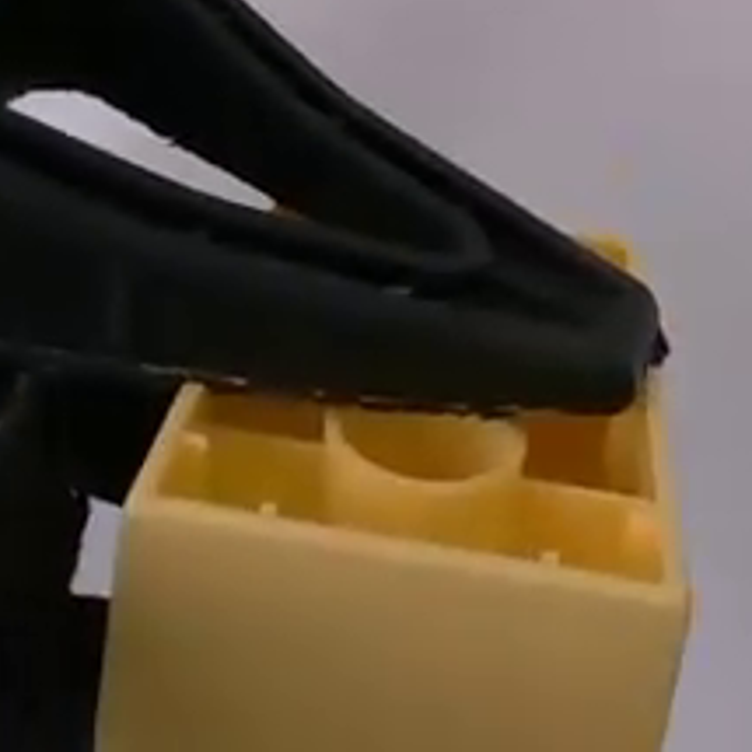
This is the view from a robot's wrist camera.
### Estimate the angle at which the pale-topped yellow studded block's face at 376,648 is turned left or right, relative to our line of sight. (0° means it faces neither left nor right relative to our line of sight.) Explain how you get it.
Normal (right, down, forward): x=-0.07, y=0.53, z=-0.84
Result: 5 deg left.

